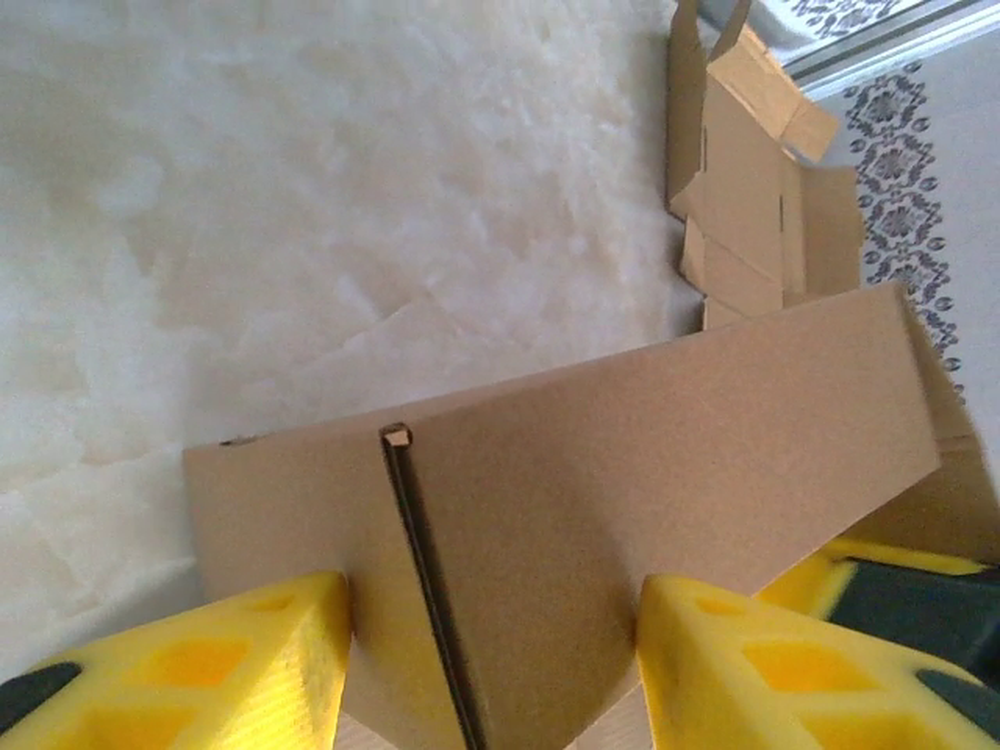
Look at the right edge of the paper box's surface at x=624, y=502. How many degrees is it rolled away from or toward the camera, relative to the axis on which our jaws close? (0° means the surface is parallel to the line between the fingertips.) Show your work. Normal (right, down, forward): (0.60, -0.13, -0.79)
Line between the fingertips: (1.00, 0.01, 0.01)
Result: 36 degrees away
